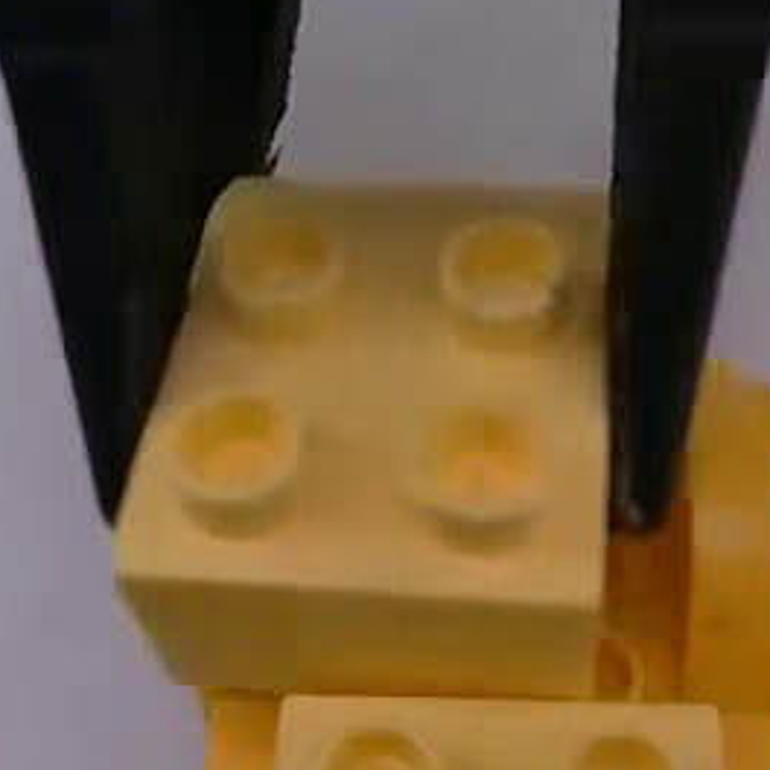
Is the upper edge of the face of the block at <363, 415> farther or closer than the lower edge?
Farther
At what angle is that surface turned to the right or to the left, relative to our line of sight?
5 degrees to the left
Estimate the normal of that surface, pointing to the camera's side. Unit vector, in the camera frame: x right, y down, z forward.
(-0.06, -0.55, -0.83)
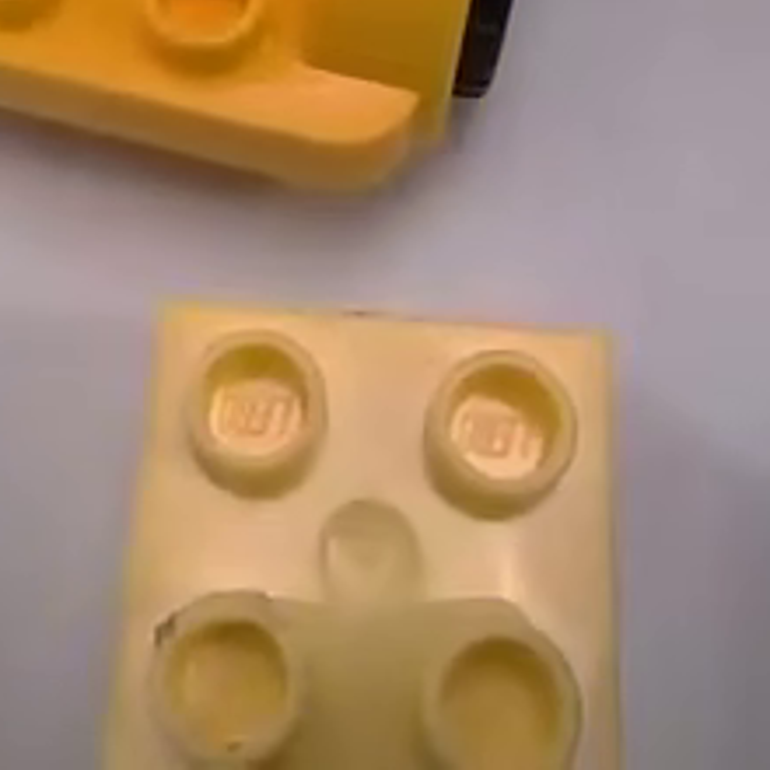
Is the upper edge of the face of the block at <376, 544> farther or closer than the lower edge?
Farther
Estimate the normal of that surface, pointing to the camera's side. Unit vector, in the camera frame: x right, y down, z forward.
(0.10, -0.27, -0.96)
